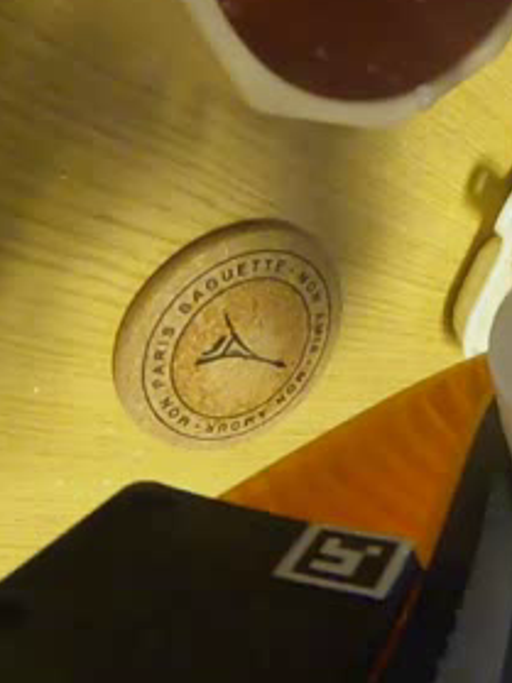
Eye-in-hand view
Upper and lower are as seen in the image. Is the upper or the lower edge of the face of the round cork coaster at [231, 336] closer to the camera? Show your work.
Normal (right, down, forward): x=0.66, y=0.41, z=-0.64
Result: the upper edge
